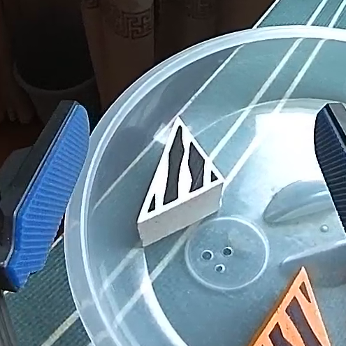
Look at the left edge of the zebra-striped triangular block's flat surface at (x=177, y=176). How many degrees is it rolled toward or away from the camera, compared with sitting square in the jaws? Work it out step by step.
Normal (right, down, forward): [0.00, -0.51, -0.86]
Line between the fingertips: [1.00, 0.01, -0.04]
Result: 2 degrees toward
